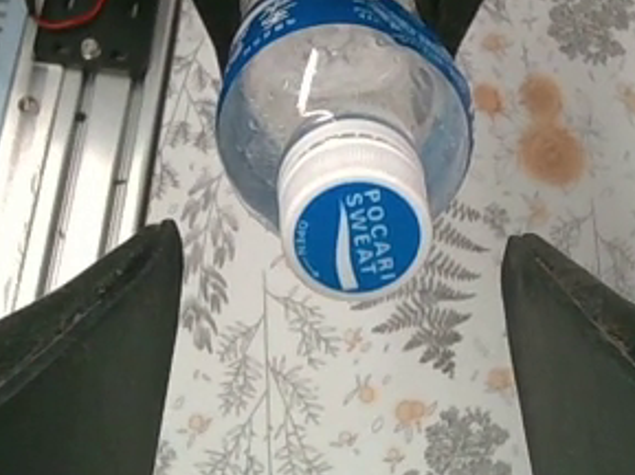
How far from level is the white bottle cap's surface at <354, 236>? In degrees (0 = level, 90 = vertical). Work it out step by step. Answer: Normal (right, down, forward): [0.04, 0.50, -0.87]
Up: [0.13, -0.28, -0.95]
Result: 47°
